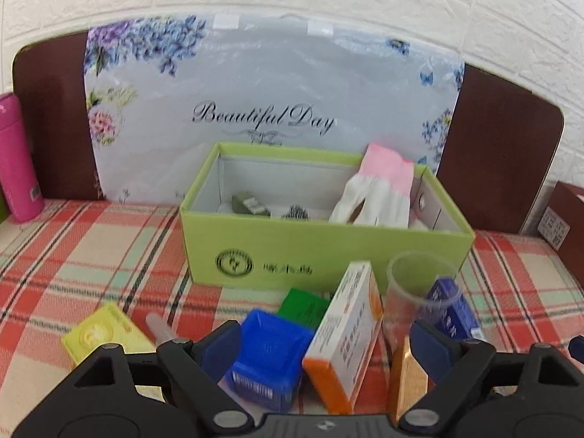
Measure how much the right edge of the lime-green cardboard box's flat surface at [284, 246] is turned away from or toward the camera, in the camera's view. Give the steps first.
Normal (right, down, forward): x=-0.02, y=0.59, z=-0.81
Result: 3 degrees toward the camera
